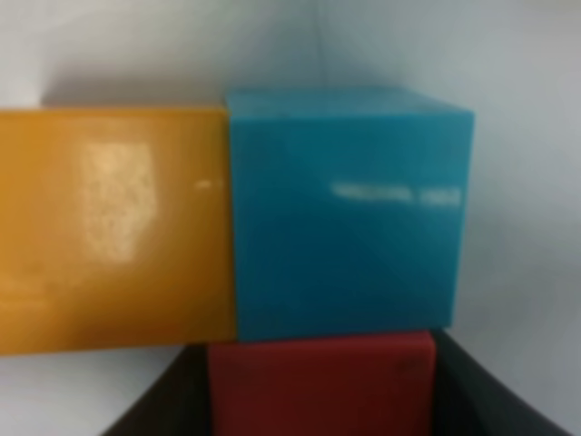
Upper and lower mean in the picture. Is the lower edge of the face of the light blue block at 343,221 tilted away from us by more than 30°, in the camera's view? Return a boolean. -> false
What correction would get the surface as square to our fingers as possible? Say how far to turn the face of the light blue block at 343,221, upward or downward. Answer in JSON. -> {"turn": "down", "degrees": 6}
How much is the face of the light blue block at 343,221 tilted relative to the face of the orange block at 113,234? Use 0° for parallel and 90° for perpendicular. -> 2°
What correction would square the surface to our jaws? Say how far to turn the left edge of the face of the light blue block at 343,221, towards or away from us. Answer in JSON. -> {"turn": "away", "degrees": 6}
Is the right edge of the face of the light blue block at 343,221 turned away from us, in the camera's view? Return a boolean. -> true
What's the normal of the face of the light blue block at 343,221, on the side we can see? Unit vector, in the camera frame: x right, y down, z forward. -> [0.12, 0.29, -0.95]
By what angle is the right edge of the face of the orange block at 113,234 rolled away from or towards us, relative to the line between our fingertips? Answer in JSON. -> {"direction": "away", "degrees": 5}
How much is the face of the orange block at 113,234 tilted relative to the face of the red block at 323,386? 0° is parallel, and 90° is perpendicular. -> 5°
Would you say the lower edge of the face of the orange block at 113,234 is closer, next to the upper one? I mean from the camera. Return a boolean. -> false
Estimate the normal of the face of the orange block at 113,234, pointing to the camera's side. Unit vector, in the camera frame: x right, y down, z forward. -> [0.11, 0.25, -0.96]
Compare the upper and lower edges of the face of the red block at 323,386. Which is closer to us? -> the upper edge
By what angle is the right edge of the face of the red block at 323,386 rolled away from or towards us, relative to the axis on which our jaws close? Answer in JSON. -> {"direction": "away", "degrees": 3}
